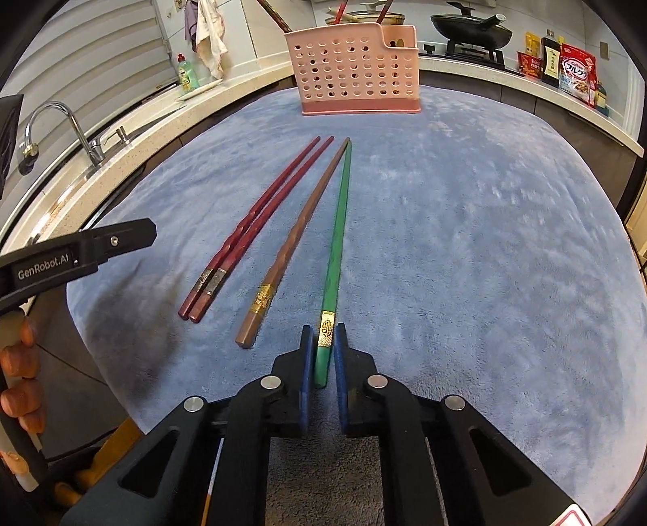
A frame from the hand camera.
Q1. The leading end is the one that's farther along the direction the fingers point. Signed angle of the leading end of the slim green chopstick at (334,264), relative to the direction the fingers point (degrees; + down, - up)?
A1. -40

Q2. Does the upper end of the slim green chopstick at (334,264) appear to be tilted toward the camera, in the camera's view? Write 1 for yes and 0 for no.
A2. 0

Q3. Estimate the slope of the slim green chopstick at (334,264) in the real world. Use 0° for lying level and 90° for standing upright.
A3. 0°.

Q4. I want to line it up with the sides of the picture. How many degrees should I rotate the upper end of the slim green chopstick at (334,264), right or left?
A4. Turn it 7° left.

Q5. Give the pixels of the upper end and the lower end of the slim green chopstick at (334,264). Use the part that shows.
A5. (349,141) and (318,388)

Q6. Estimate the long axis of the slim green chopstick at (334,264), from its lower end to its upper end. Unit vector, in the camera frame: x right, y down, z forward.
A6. x=0.13, y=-0.79, z=0.60

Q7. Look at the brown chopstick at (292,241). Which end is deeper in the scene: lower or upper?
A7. The upper end.

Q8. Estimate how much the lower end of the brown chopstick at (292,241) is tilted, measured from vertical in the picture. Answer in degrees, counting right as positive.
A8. -27

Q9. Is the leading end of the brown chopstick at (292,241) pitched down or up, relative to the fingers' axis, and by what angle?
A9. 41° up.

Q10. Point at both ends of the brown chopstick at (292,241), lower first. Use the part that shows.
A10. (241,347) and (348,137)

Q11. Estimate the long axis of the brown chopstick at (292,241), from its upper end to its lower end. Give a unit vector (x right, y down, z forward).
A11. x=-0.30, y=0.77, z=-0.57

